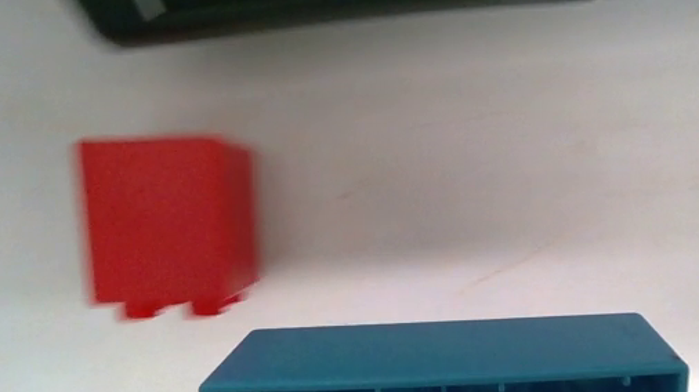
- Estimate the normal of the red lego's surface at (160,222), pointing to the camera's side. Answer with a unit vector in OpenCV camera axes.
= x=-0.10, y=0.01, z=-1.00
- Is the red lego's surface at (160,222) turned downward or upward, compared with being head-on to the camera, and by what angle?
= 4° downward
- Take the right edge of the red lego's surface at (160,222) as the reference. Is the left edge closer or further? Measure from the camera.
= further
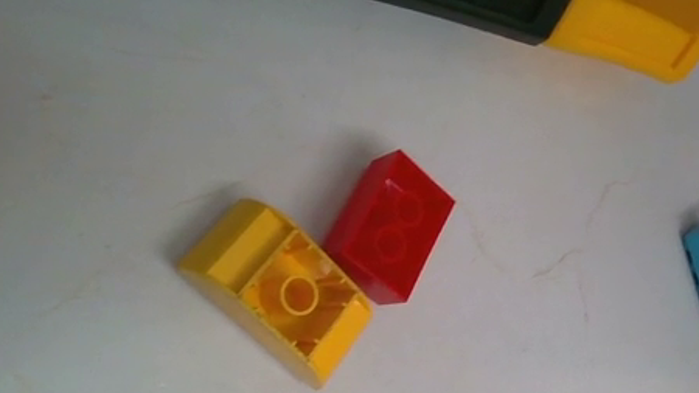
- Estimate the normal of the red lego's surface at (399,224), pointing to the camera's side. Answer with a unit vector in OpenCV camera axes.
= x=0.50, y=-0.19, z=-0.85
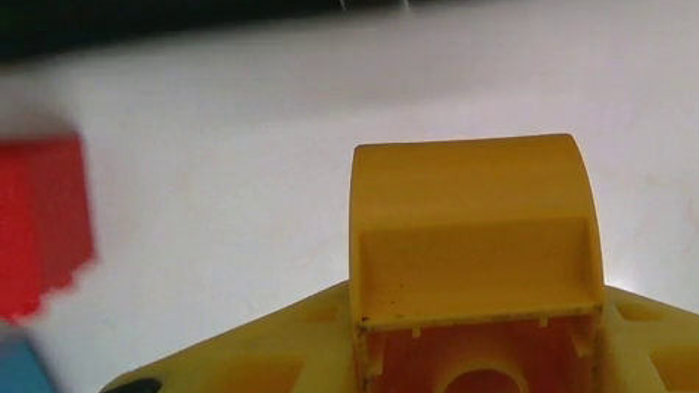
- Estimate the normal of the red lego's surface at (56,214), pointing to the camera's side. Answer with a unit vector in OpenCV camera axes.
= x=0.99, y=-0.09, z=-0.04
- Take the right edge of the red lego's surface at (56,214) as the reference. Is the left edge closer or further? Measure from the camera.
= closer
